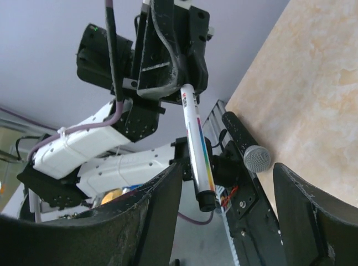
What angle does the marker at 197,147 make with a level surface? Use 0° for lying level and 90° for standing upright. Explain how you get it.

Ends: lower 210,211; upper 186,84
Axis, upper to lower (right, down, forward): (0.10, 0.78, -0.62)
Up: (-0.91, -0.32, -0.28)
Result: 10 degrees

